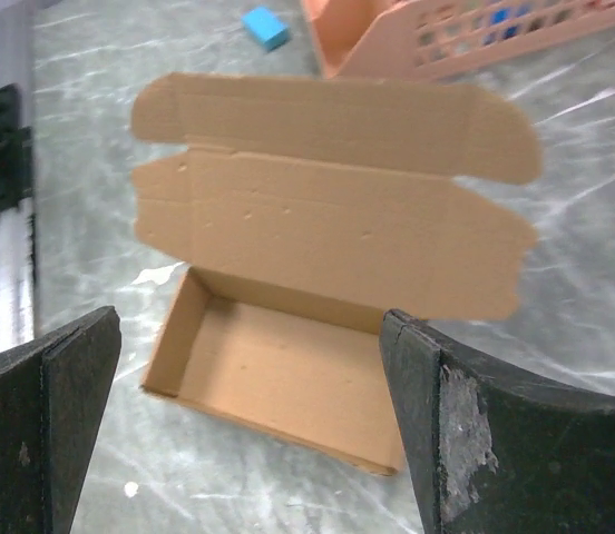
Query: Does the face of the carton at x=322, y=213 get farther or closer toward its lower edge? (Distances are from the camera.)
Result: Farther.
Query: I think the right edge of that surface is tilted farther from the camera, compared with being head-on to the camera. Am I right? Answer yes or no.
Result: No.
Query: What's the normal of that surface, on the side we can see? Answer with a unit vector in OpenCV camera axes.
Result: [-0.33, 0.40, -0.85]
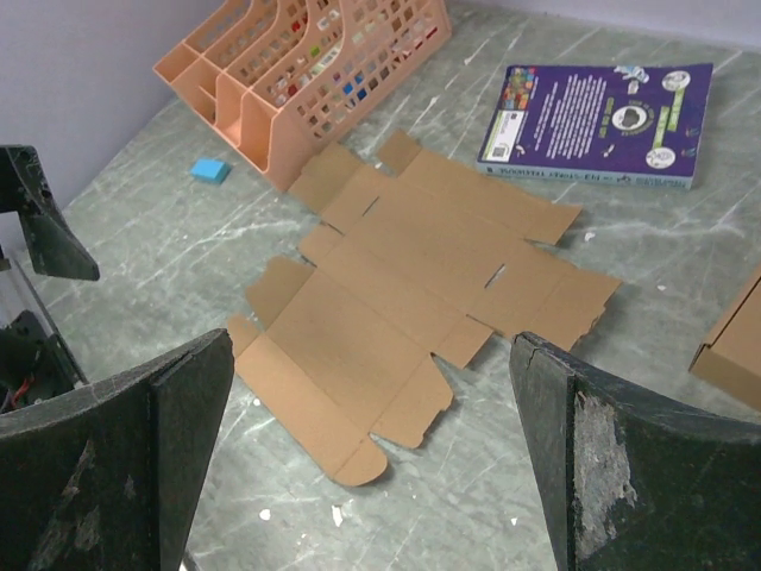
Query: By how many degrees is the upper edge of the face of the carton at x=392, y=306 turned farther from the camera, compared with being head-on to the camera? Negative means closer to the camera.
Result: 26
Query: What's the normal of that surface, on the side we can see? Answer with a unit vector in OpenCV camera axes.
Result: [-0.37, -0.45, -0.81]
